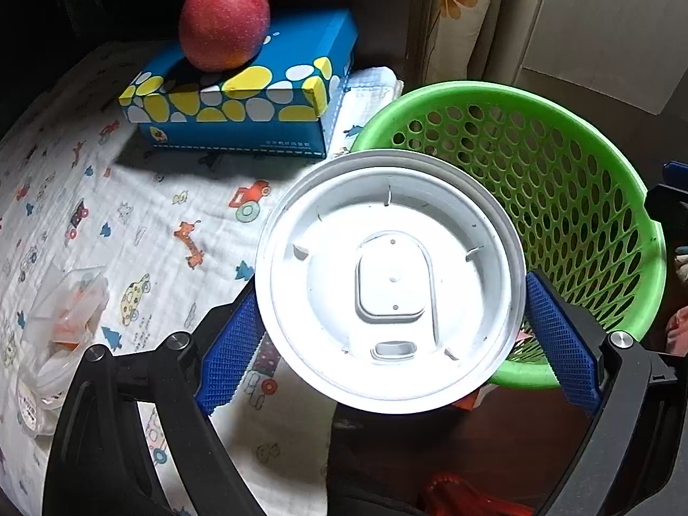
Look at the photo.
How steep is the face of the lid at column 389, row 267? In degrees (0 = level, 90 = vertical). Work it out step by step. Normal (right, down, forward): (-0.06, -0.29, -0.96)
Up: (-0.12, -0.40, -0.91)
Result: 8 deg
